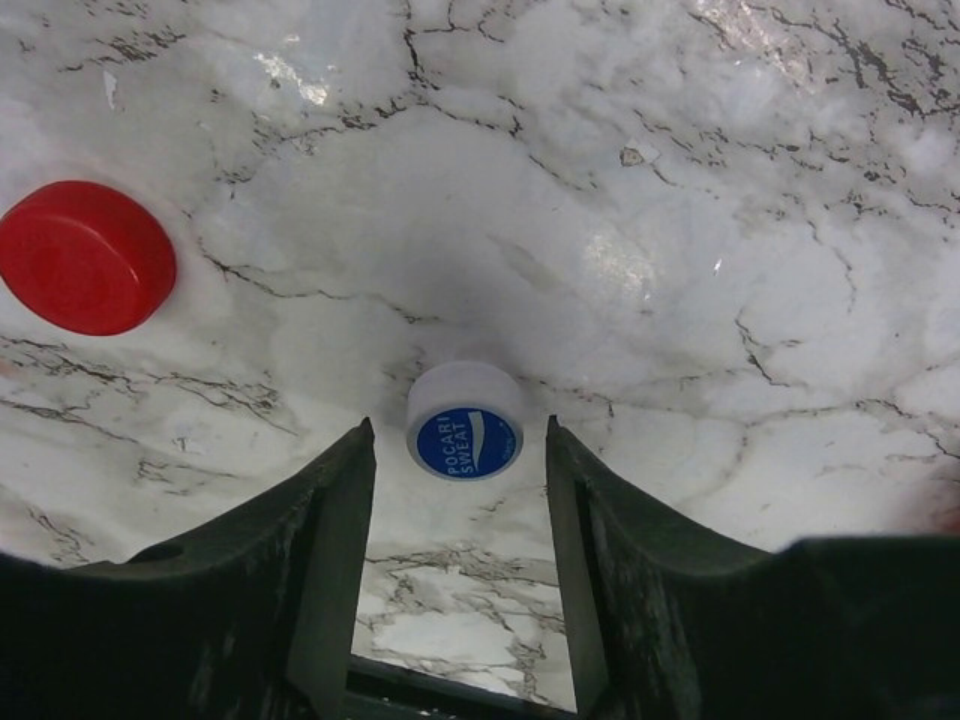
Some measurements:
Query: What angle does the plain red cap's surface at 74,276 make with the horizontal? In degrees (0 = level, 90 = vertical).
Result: 3 degrees.
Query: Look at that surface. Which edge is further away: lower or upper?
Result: Lower.
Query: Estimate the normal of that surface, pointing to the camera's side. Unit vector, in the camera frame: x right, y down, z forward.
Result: x=0.04, y=0.56, z=-0.83
